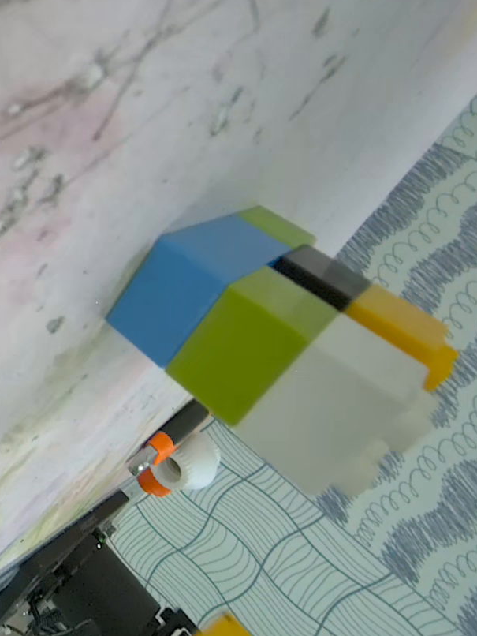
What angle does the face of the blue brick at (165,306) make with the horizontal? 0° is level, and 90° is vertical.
86 degrees
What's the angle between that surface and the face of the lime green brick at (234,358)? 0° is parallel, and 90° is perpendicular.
2 degrees
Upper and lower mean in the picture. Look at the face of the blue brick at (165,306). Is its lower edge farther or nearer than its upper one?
farther
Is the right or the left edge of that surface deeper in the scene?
the left edge
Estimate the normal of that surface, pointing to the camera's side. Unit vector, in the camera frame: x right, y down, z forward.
(-0.36, 0.23, -0.90)
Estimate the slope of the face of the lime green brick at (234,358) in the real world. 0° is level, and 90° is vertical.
88 degrees
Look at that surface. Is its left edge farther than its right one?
yes
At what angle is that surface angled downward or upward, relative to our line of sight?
17 degrees downward
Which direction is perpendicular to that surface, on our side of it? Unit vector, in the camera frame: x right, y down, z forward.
(-0.32, 0.23, -0.92)
